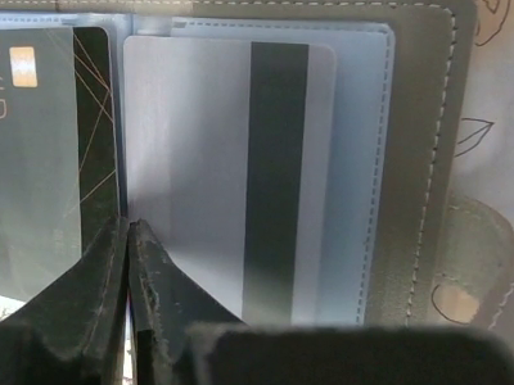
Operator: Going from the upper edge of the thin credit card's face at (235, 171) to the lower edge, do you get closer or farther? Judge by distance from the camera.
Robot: Farther.
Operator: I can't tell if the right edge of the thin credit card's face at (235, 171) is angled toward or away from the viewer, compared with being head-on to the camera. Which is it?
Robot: Toward.
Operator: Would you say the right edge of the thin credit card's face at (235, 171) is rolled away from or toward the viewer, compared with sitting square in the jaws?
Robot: Toward.
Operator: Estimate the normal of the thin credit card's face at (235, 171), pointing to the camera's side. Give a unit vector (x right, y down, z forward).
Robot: (-0.24, 0.31, -0.92)
